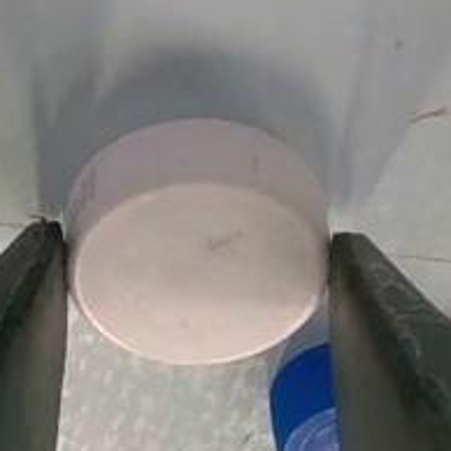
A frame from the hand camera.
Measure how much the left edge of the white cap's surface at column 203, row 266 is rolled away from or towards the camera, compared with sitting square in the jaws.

2 deg towards

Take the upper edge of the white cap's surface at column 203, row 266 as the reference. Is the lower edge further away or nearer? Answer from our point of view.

further away

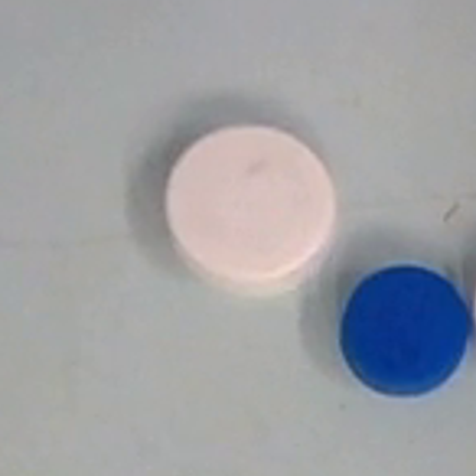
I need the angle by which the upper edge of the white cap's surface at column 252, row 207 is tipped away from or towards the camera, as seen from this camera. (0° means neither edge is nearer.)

20 deg away

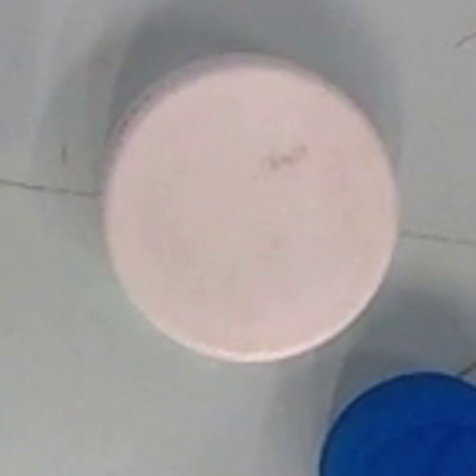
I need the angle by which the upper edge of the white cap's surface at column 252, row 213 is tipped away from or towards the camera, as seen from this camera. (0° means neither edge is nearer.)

6 deg towards

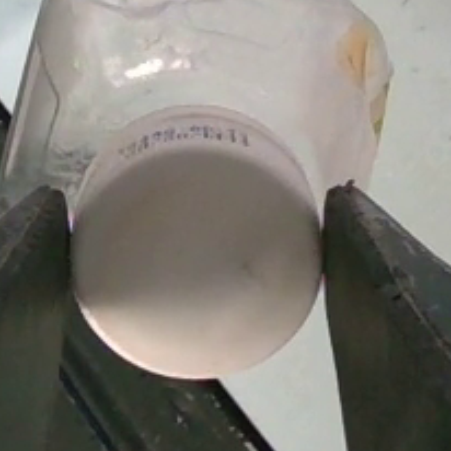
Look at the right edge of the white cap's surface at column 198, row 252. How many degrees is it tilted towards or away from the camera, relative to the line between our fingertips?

1 deg away

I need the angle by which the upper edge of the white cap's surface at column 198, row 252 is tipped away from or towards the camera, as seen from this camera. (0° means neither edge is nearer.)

29 deg towards

